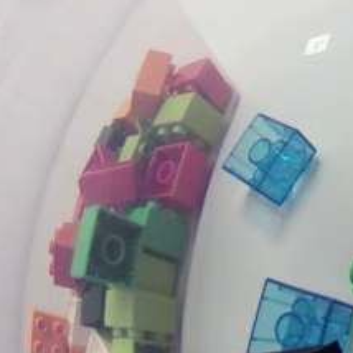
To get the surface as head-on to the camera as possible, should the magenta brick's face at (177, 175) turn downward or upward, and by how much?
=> Turn it down by 4°
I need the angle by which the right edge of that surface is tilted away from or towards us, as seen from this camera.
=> Away by 43°
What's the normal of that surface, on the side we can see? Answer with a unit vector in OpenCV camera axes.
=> (0.68, -0.05, -0.74)
